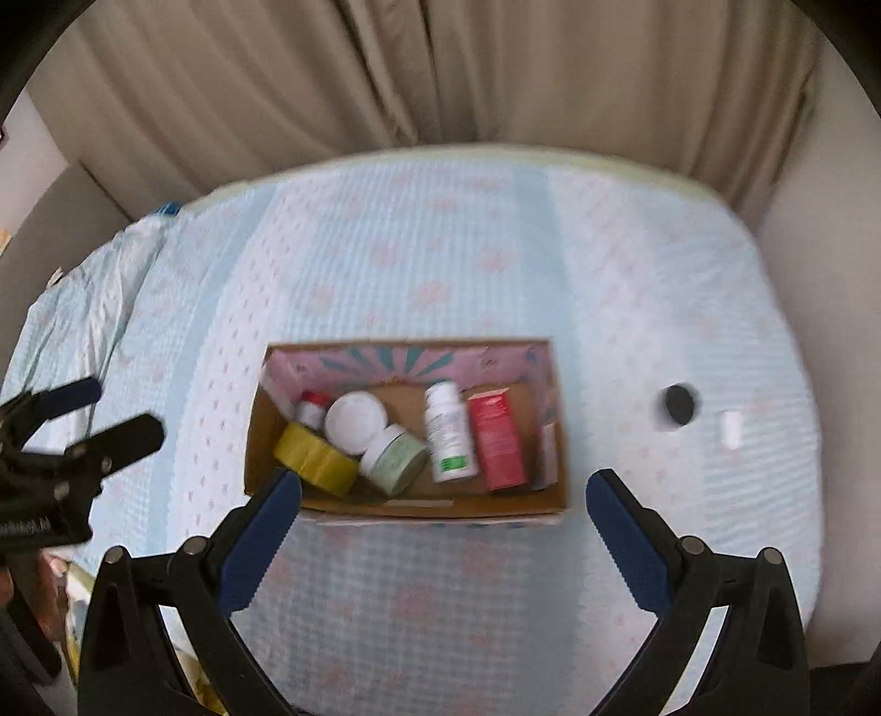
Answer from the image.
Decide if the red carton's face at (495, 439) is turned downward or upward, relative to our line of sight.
upward
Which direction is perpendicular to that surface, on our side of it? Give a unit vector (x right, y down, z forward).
(-0.11, -0.45, -0.89)
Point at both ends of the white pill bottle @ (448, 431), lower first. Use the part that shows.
(456, 480) and (440, 381)
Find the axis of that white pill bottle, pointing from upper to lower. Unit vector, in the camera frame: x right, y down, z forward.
(0.15, 0.87, -0.46)
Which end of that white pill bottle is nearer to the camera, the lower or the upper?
the lower end
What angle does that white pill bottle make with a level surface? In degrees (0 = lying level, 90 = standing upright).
2 degrees
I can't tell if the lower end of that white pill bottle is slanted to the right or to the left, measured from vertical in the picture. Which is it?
to the right
